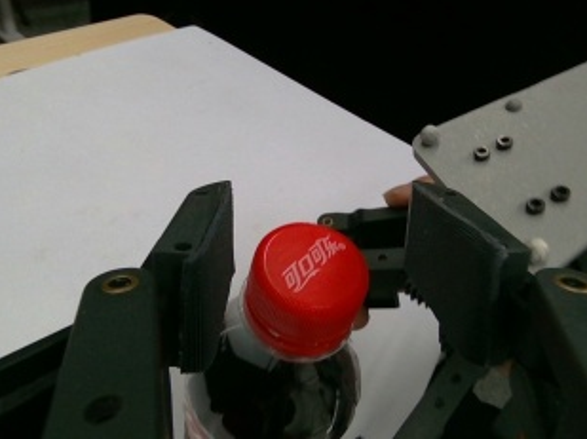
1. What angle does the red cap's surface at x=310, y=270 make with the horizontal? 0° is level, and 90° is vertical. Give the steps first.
Normal (right, down, forward): [0.14, -0.64, -0.75]
Up: [0.25, -0.66, -0.71]
Result: 6 degrees
